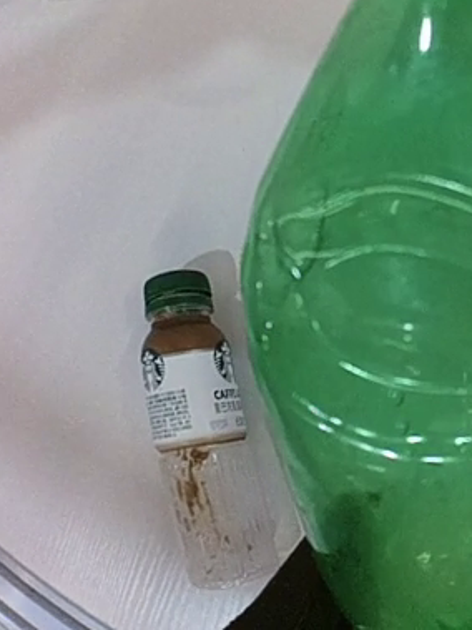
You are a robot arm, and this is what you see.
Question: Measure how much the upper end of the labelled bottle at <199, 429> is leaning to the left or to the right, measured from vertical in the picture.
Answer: To the left by 12°.

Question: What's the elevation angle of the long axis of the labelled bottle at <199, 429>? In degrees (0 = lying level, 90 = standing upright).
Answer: 1°.

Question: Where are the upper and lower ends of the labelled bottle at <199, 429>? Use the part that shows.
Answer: <174, 271> and <240, 583>

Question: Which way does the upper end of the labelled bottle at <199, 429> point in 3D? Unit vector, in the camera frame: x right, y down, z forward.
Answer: (-0.16, -0.96, 0.23)

